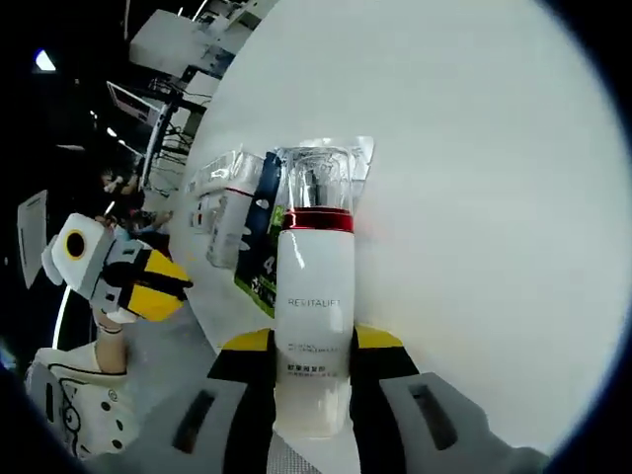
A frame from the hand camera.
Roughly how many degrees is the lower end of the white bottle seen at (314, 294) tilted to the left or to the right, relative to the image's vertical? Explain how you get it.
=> Ends: lower (307, 437); upper (320, 148)
Result: 2° left
